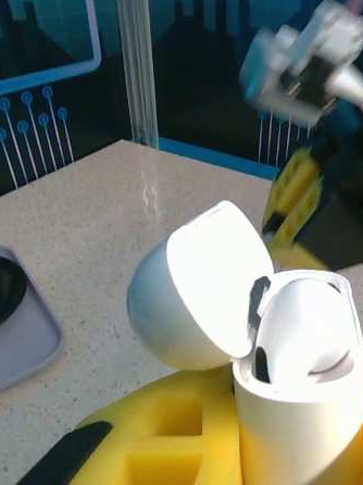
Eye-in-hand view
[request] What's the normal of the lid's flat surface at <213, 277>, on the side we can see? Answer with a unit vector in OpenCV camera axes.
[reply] [0.74, -0.47, -0.47]
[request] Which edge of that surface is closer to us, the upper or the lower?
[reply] lower
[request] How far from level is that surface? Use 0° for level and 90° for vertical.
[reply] 52°
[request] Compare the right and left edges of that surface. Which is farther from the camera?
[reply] right
